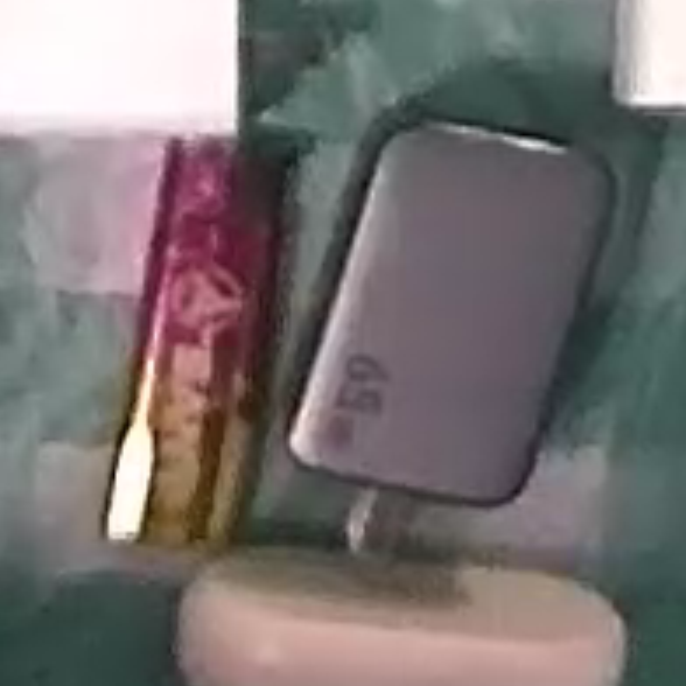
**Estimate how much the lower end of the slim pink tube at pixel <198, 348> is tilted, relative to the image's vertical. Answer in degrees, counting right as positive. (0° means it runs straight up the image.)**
-7

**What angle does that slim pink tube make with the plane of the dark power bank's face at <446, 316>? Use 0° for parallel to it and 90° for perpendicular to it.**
1°

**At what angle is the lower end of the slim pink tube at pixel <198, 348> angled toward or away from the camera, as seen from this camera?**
Away by 10°

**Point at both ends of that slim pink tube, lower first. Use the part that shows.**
<171, 553> and <225, 141>

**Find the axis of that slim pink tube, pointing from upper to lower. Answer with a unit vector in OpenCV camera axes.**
(-0.10, 0.98, 0.17)

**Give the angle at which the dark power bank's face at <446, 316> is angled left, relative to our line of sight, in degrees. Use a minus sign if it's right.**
-4

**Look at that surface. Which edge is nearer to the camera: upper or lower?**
Upper

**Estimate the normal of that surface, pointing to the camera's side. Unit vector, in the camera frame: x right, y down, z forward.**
(0.03, 0.19, -0.98)

